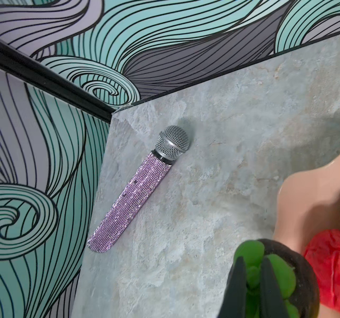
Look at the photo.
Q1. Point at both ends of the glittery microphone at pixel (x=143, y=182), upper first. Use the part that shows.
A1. (x=181, y=128) and (x=95, y=251)

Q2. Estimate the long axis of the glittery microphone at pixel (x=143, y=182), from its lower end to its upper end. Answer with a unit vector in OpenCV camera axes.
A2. [0.55, -0.80, -0.25]

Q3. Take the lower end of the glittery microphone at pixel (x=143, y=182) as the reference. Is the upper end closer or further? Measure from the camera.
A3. closer

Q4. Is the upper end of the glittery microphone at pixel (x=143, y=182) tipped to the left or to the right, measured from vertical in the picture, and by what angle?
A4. 35 degrees right

